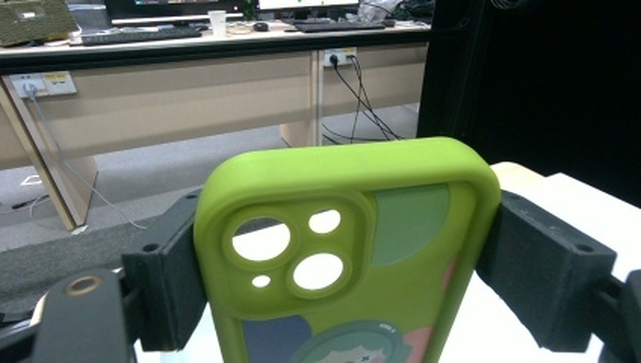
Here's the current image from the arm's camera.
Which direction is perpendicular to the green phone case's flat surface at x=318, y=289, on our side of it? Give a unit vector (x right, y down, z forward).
[0.18, 0.47, -0.86]
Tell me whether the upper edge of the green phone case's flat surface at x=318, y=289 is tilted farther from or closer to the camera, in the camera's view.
closer
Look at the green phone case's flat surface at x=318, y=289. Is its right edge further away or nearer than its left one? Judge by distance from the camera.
further away
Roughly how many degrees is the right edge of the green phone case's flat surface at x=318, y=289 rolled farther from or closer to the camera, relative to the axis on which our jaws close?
farther by 10 deg
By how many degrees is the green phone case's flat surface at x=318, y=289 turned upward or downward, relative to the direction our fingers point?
down by 11 deg
